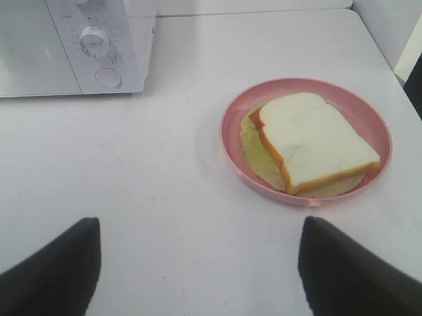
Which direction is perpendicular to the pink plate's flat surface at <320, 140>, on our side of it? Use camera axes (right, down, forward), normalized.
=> (-0.03, -0.62, -0.78)
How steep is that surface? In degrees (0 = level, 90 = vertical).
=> 1 deg
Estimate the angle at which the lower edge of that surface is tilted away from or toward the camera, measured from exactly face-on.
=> 42 deg toward
